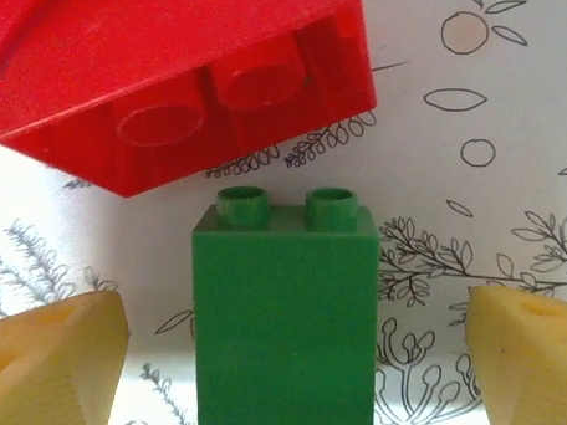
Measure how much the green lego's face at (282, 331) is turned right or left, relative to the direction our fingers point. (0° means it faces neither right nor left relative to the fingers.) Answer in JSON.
{"direction": "left", "degrees": 2}
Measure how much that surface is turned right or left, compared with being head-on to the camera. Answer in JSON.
{"direction": "left", "degrees": 3}
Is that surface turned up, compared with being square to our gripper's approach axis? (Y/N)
Y
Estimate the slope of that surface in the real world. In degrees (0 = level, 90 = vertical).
1 deg
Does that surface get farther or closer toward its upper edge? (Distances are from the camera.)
closer
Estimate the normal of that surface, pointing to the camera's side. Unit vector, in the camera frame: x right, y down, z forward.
[-0.04, 0.32, -0.95]
